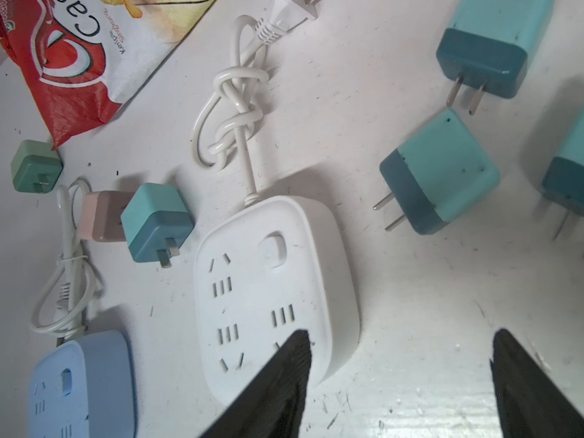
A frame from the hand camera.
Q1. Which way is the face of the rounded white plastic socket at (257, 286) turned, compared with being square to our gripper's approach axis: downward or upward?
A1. Upward

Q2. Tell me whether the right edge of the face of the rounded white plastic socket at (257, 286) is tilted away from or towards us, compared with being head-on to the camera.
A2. Towards us

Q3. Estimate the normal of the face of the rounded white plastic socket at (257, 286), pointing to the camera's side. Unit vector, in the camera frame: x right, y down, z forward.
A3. x=-0.69, y=-0.03, z=-0.73

